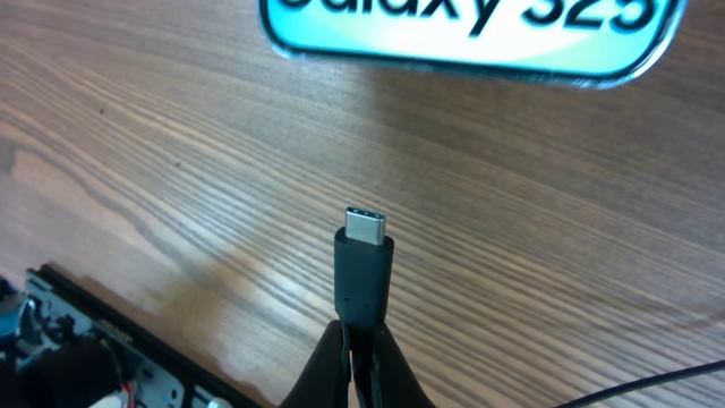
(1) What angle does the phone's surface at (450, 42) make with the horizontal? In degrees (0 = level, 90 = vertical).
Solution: 14 degrees.
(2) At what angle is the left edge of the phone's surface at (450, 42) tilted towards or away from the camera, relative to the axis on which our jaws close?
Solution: Away by 13 degrees.
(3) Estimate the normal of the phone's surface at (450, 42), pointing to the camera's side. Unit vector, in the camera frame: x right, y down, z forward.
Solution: (-0.23, 0.37, -0.90)
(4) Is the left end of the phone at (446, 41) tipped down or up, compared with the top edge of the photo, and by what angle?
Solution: Up by 3 degrees.
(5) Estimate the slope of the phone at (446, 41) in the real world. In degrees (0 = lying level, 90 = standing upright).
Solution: 8 degrees.
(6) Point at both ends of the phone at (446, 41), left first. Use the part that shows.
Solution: (261, 31) and (666, 54)
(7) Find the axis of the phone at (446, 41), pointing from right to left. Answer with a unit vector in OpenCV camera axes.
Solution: (-0.97, -0.14, 0.19)
